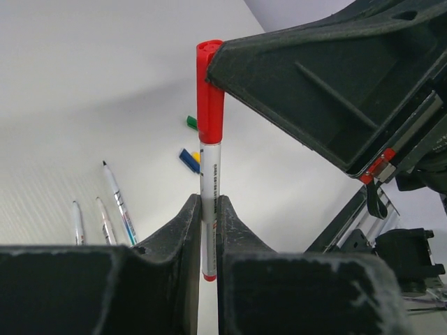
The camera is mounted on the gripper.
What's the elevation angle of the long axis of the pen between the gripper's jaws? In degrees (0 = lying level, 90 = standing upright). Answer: 47 degrees
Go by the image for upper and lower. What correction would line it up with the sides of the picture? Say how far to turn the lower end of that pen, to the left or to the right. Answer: 0 degrees
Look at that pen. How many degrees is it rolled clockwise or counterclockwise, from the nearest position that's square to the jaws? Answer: 2 degrees CW
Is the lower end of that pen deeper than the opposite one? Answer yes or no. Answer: yes
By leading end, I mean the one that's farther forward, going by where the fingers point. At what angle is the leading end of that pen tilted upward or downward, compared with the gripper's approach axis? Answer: 69 degrees up
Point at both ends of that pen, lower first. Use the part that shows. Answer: (210, 280) and (208, 40)
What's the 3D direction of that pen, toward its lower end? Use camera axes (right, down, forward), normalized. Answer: [-0.02, 0.88, 0.48]
